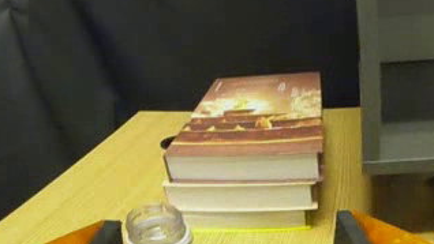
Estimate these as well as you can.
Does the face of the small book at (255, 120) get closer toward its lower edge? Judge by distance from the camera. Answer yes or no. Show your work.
Normal (right, down, forward): x=-0.21, y=-0.86, z=-0.46
Result: Yes.

